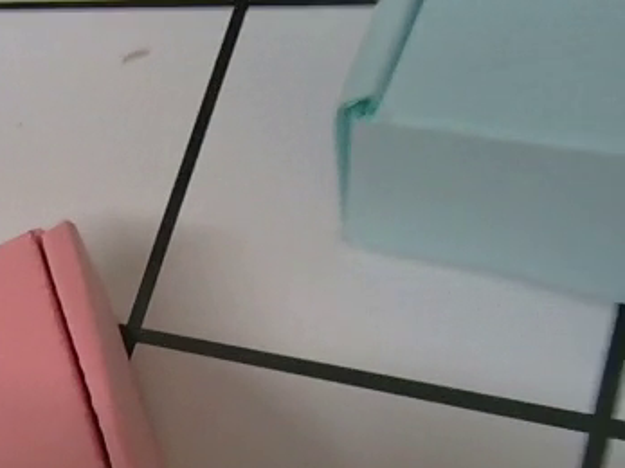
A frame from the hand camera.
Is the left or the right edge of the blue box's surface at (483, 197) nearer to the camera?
the right edge
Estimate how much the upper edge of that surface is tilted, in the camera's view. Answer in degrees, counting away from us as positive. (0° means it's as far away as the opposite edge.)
-52
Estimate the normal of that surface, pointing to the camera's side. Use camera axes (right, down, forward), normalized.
[-0.33, 0.79, -0.52]
